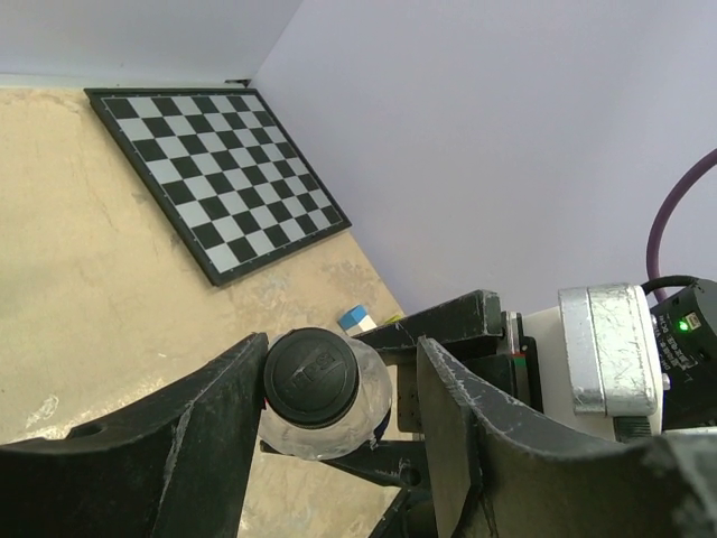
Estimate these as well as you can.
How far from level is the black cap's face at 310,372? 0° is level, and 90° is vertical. 40°.
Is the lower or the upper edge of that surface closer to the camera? Lower.
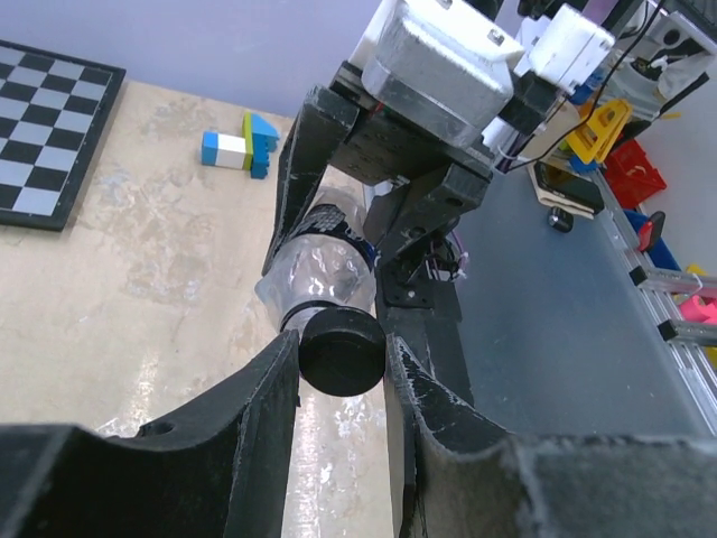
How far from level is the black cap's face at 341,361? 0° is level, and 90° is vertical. 58°.
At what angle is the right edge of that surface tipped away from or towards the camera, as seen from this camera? 4° towards.
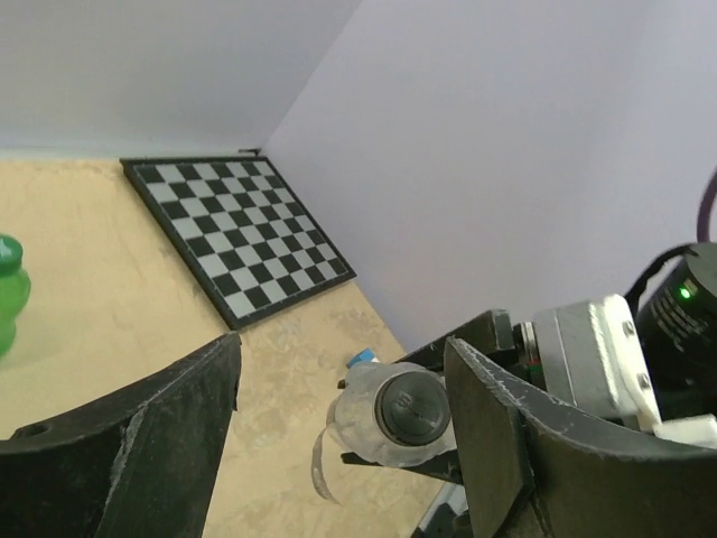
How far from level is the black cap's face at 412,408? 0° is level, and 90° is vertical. 44°.
